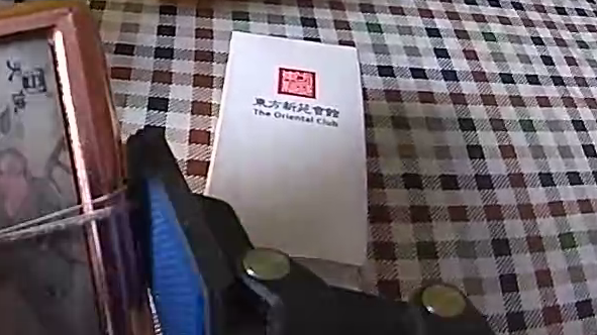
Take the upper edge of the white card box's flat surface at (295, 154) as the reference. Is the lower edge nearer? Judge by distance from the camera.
yes

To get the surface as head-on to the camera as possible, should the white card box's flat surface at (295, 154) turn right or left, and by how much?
turn it left by 17°

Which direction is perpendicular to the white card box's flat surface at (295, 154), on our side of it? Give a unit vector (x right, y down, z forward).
(0.23, -0.62, -0.75)

